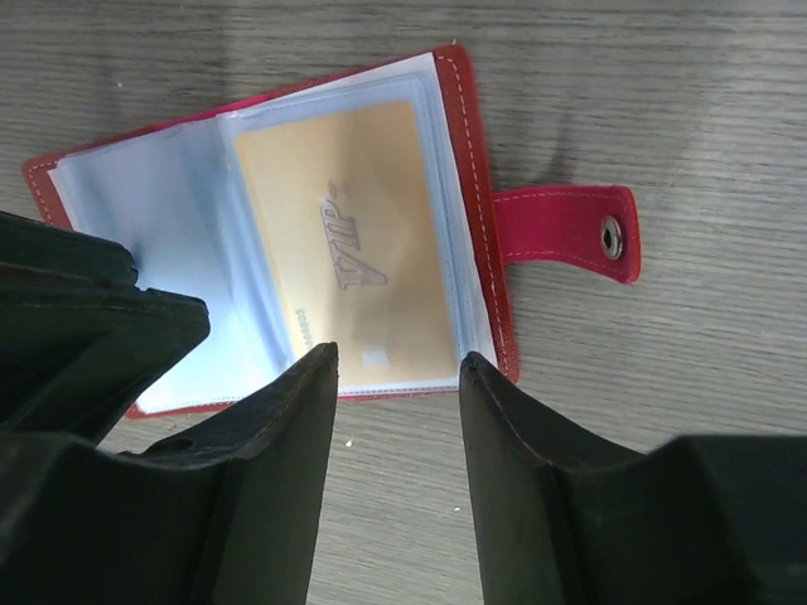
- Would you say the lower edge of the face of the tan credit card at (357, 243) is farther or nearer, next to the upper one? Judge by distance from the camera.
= Farther.
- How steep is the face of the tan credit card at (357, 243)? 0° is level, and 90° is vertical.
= 2°.
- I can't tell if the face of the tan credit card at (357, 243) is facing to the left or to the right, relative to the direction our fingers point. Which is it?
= To the left.
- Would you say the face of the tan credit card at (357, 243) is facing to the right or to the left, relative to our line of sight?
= To the left.
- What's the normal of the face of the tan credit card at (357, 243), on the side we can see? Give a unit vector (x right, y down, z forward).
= x=-0.20, y=0.37, z=-0.91
